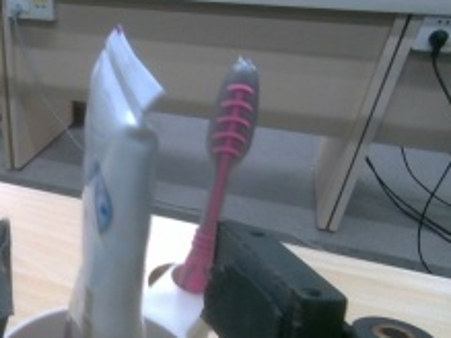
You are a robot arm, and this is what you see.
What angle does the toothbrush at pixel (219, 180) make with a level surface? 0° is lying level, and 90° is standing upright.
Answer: 83 deg
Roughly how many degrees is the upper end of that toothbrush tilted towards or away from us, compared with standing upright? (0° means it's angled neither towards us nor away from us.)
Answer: Towards by 6 deg
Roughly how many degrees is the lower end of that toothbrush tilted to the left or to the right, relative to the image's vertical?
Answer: Left by 14 deg
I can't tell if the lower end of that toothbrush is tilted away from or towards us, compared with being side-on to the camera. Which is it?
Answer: Away
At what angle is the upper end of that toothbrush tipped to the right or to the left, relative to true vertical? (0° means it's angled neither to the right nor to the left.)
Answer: Right by 2 deg
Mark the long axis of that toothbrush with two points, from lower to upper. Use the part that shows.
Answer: (191, 292) and (250, 59)
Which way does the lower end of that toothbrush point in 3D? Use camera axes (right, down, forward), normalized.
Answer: x=-0.19, y=0.83, z=0.53
